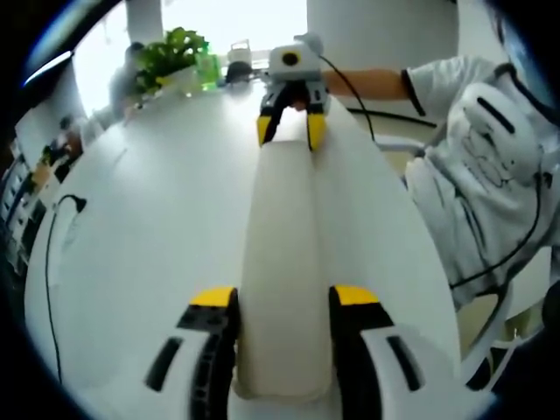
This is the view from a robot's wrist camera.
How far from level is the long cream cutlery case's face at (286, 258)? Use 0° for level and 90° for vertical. 2 degrees
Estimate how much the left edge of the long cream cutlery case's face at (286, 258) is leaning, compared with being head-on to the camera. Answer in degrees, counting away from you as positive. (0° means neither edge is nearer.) 2
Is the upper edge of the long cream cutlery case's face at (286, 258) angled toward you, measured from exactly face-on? Nope
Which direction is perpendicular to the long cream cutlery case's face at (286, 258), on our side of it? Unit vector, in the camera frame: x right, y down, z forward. x=-0.07, y=-0.64, z=-0.77
